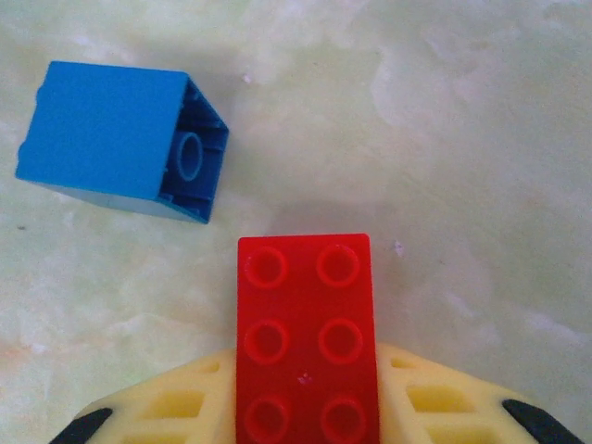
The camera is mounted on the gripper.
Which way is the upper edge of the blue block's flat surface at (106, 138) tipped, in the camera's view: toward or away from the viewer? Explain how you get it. Normal (right, down, forward): x=-0.15, y=-0.17, z=-0.97
Result: away
